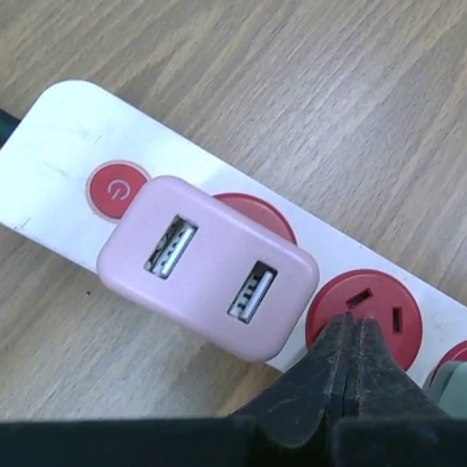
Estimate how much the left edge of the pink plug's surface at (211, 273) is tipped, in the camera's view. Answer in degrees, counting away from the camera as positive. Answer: 2
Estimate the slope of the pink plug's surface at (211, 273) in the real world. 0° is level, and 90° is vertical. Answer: 0 degrees.
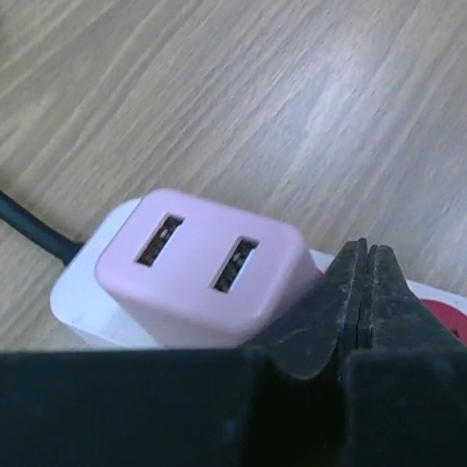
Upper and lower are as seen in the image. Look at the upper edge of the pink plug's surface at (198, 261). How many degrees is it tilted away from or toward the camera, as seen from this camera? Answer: Away by 26 degrees.
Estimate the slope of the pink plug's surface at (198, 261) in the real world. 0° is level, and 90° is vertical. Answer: 29 degrees.
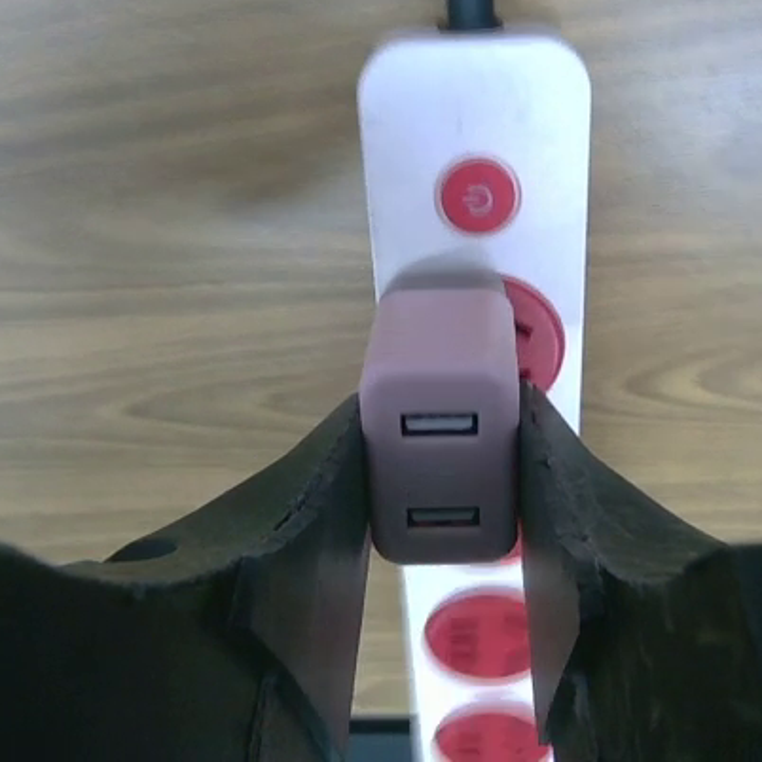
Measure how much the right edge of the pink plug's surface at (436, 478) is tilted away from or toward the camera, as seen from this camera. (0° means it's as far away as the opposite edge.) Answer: Toward by 1 degree.
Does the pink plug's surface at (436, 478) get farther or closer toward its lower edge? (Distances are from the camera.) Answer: Farther.
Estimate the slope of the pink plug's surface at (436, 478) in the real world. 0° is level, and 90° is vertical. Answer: 13 degrees.
